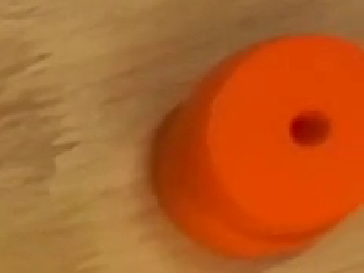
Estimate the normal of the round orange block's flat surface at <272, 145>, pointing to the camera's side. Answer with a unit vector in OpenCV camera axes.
x=0.50, y=-0.18, z=-0.85
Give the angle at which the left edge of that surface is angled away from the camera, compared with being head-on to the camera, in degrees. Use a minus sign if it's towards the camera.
-34
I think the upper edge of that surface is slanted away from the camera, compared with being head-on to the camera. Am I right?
Yes
